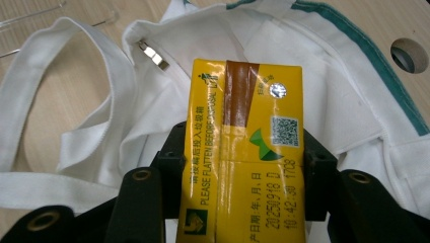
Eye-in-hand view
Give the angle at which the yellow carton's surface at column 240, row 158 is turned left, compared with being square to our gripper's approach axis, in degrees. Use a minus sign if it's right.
1
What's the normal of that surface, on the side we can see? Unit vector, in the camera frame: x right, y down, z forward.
x=-0.01, y=-0.25, z=-0.97
